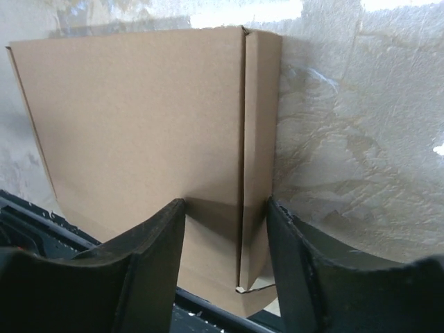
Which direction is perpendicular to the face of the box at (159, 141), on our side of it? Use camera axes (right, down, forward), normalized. [-0.56, 0.32, -0.76]
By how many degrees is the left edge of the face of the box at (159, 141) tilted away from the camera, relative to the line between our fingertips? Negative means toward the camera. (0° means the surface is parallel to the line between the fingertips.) 33
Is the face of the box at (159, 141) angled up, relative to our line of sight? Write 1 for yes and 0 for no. 0
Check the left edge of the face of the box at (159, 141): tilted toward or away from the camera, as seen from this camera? Away
